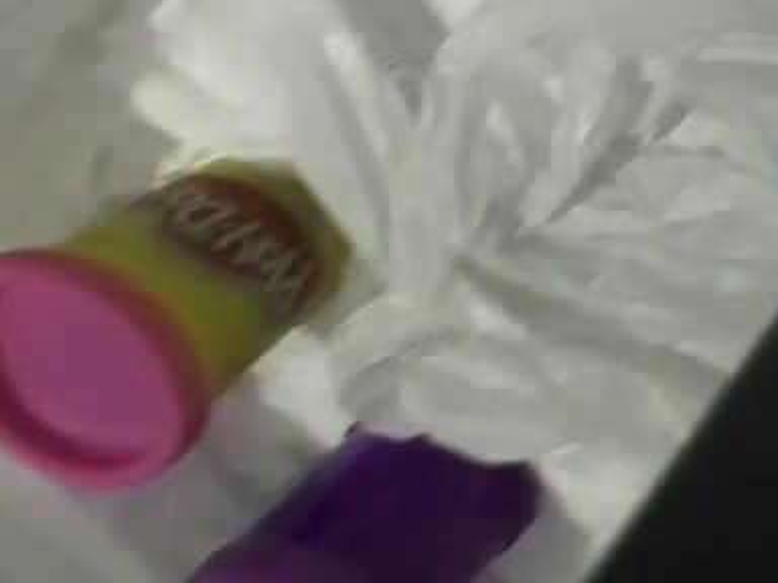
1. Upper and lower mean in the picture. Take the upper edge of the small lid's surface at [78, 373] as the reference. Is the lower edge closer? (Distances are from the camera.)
no
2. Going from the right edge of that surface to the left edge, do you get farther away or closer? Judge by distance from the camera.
farther away
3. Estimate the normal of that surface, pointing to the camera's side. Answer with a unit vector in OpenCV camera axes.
x=-0.63, y=0.54, z=-0.55
